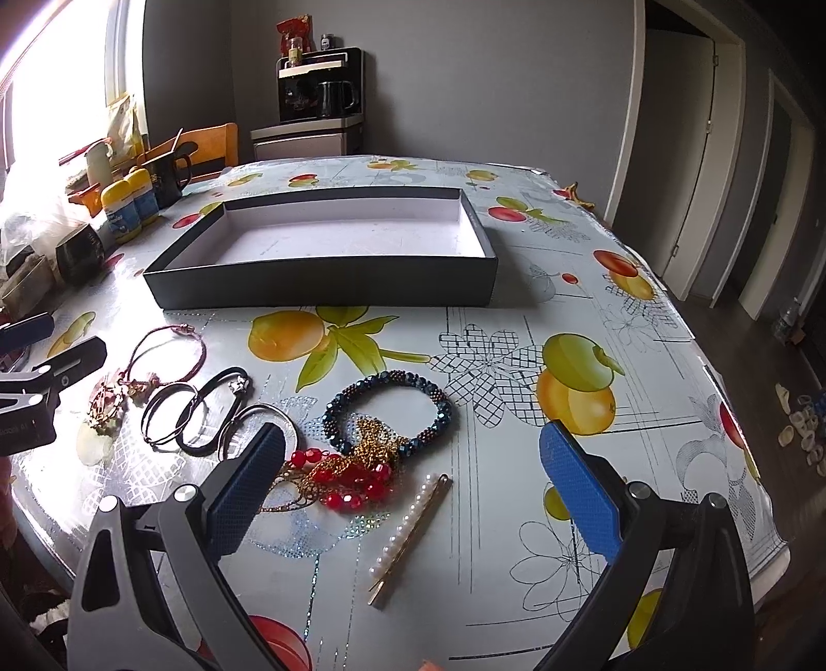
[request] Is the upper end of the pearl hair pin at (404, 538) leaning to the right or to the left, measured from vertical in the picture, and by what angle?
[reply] 31 degrees to the right.
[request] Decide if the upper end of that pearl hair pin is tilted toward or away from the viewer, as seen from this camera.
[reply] Away from the viewer.
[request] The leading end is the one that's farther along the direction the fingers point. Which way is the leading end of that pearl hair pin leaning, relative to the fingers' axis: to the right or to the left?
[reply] To the right.
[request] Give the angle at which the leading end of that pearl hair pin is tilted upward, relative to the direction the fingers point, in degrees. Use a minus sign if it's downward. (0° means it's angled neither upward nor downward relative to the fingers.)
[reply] 27
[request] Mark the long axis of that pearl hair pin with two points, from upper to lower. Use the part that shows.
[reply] (441, 471) and (364, 602)
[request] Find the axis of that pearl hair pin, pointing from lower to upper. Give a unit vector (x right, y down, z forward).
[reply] x=0.46, y=-0.58, z=0.67
